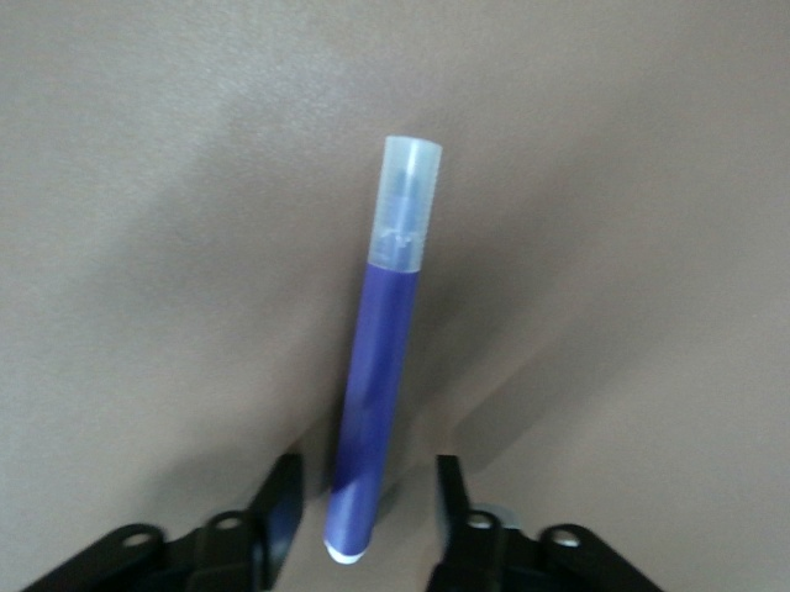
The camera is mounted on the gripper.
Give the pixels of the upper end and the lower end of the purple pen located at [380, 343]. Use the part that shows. [415, 138] and [342, 564]
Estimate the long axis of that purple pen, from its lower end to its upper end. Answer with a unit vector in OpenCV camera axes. (0.17, -0.97, -0.18)
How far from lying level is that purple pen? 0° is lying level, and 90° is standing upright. 2°
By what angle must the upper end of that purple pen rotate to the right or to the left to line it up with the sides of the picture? turn it left by 10°
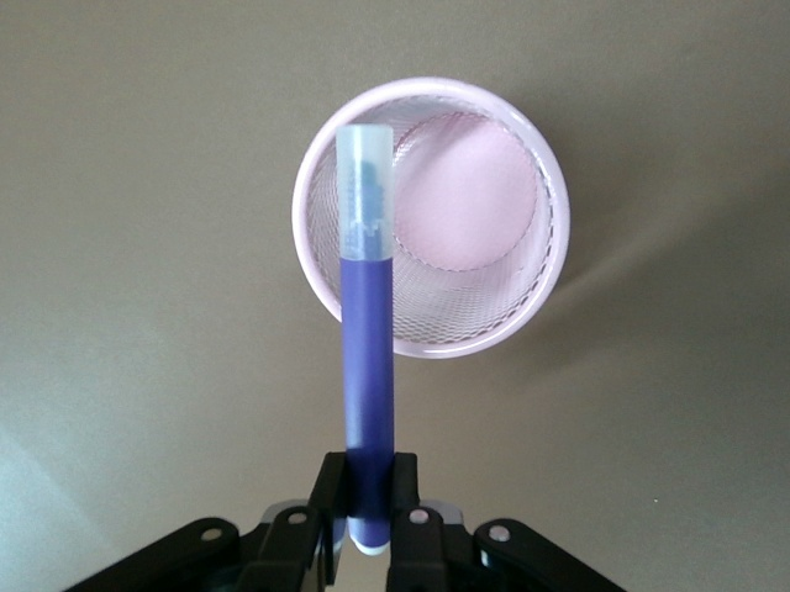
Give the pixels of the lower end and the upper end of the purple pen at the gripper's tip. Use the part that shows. [373, 554] and [362, 125]
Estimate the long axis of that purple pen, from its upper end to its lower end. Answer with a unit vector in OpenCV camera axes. (0.01, 0.98, 0.18)
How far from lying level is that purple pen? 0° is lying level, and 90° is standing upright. 8°
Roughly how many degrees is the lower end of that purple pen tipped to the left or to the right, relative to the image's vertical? right by 1°
